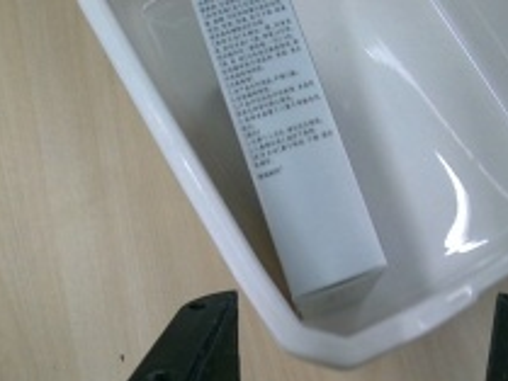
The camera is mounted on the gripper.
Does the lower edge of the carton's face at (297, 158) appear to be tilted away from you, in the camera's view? Nope.
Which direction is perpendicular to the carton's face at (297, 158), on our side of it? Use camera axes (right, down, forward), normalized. (-0.10, -0.33, -0.94)
